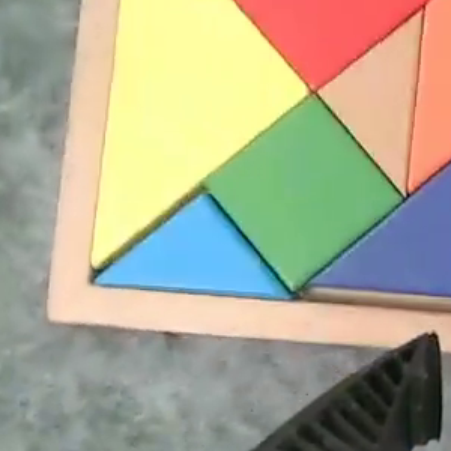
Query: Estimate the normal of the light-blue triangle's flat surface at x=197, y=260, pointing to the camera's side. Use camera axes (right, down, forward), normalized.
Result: x=-0.35, y=-0.11, z=-0.93
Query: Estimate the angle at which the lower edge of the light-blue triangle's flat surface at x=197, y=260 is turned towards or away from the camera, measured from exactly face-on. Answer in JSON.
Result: {"direction": "towards", "degrees": 4}
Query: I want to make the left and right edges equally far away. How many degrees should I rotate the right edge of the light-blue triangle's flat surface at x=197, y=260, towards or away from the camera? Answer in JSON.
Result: {"turn": "away", "degrees": 23}
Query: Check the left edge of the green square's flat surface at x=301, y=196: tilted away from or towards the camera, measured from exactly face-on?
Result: Away
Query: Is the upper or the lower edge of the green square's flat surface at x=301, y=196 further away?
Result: Upper
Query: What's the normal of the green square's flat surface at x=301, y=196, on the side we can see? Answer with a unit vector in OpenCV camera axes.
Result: x=-0.33, y=-0.10, z=-0.94
